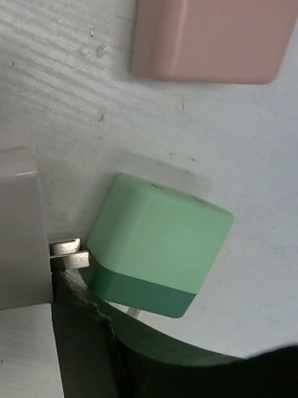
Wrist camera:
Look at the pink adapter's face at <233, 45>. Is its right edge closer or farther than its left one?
Farther
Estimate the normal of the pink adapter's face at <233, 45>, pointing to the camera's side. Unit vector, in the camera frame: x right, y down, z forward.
(0.35, 0.37, -0.86)
